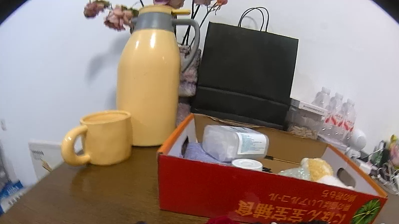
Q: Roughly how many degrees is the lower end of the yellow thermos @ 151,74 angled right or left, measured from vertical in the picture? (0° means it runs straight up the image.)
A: Left by 1°
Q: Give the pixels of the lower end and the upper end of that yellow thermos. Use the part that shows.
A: 152,146 and 155,4
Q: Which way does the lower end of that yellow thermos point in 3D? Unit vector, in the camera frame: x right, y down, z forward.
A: [-0.02, 1.00, 0.06]
